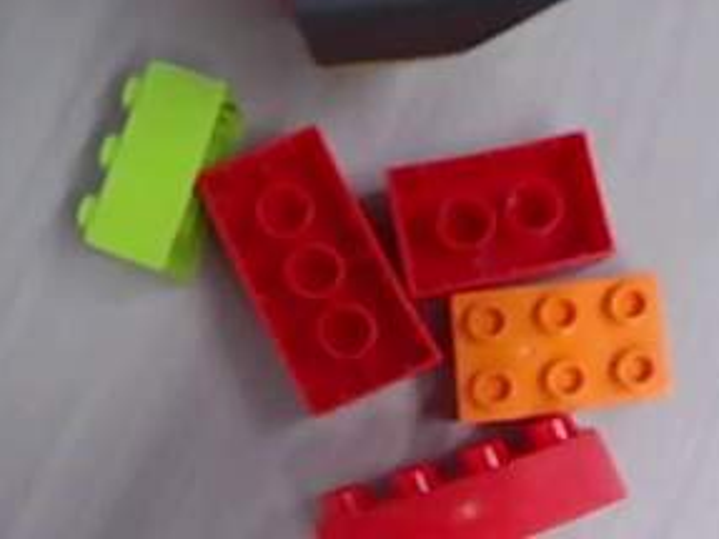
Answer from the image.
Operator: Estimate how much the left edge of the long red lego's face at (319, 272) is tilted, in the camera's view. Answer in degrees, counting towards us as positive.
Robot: -7
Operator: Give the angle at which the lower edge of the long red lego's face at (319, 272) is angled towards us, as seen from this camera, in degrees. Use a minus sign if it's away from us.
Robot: 6
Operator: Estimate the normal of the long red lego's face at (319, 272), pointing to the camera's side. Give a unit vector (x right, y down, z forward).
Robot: x=-0.08, y=-0.11, z=-0.99
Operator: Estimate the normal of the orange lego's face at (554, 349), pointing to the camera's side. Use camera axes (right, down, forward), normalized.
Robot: x=-0.05, y=-0.09, z=-0.99
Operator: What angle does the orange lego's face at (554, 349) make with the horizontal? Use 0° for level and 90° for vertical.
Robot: 2 deg
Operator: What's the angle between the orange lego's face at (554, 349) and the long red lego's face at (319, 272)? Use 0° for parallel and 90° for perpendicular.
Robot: 2 deg
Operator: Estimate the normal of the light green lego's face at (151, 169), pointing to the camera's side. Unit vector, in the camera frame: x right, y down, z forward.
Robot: x=-0.02, y=-0.11, z=-0.99
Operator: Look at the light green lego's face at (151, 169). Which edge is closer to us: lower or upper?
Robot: The lower edge
